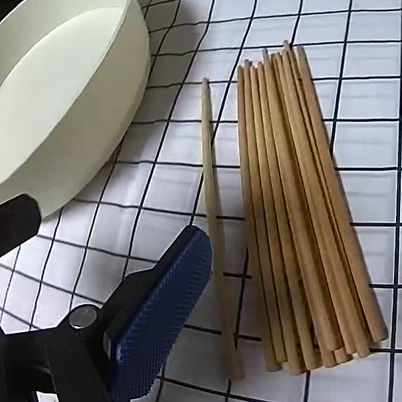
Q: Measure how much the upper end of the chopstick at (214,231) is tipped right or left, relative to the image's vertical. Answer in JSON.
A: {"direction": "left", "degrees": 6}
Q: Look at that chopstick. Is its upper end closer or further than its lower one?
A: further
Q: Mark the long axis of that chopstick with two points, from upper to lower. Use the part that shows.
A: (206,78) and (237,381)
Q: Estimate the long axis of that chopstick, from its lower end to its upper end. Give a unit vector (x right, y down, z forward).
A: [-0.05, -0.90, 0.44]
